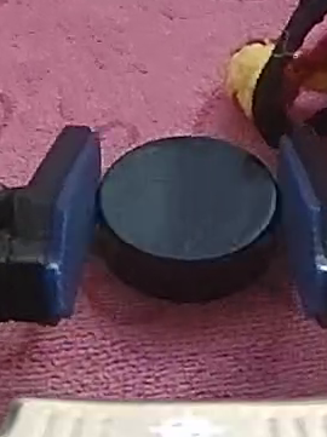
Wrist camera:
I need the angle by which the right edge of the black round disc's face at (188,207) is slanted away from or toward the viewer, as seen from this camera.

2° away from the viewer

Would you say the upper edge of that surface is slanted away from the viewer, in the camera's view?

yes

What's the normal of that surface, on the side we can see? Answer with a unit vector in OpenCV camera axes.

x=0.01, y=-0.54, z=-0.84

